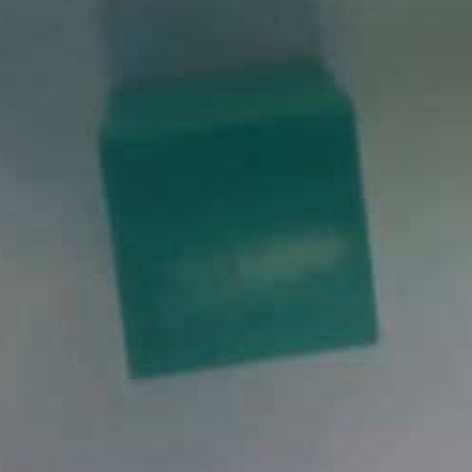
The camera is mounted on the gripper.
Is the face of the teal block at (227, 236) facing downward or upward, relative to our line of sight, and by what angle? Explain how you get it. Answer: Normal (right, down, forward): [0.05, 0.28, -0.96]
Result: Down by 16°.
